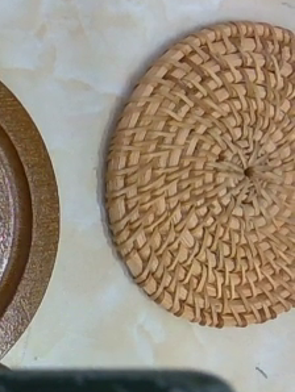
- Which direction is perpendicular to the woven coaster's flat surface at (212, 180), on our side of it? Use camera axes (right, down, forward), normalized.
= x=0.63, y=0.09, z=-0.77
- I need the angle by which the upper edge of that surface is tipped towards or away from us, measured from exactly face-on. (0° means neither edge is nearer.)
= 5° towards
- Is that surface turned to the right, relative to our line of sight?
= Yep
